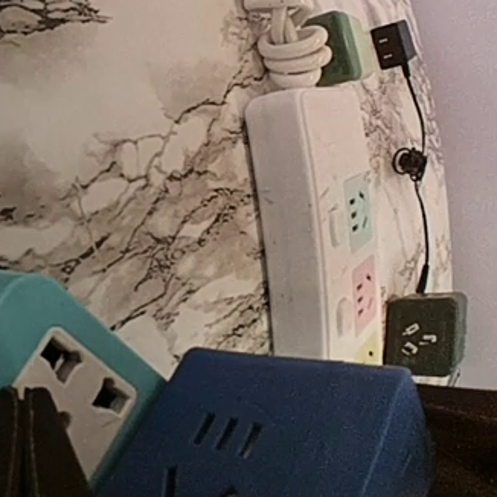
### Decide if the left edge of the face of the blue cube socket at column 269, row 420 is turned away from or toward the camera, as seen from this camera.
away

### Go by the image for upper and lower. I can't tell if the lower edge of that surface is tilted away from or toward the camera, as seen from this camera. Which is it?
toward

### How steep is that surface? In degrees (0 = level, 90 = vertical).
89 deg

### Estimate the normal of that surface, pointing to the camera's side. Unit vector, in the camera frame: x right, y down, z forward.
[-0.44, -0.63, -0.64]

